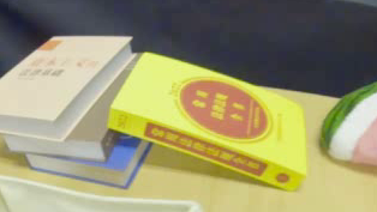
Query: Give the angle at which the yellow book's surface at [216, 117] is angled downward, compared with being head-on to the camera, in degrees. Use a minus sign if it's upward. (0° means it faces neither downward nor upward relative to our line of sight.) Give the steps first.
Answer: Normal (right, down, forward): x=0.26, y=-0.75, z=-0.61
Result: -50
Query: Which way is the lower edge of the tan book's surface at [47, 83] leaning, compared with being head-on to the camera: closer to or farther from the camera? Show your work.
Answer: Normal (right, down, forward): x=-0.01, y=-0.83, z=-0.55
Result: Closer to the camera
